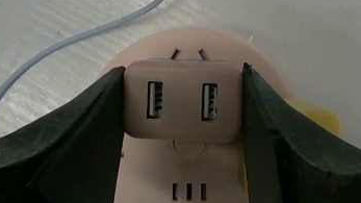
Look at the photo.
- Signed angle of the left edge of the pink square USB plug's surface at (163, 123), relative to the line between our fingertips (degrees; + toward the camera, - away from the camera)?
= -3
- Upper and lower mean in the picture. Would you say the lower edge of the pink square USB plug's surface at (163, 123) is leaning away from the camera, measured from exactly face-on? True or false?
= True.
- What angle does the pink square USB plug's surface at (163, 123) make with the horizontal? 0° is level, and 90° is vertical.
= 5°.
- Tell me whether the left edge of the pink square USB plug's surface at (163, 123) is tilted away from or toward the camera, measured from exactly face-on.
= Away from the camera.
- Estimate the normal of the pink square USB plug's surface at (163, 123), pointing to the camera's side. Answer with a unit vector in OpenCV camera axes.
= x=-0.10, y=0.19, z=-0.98
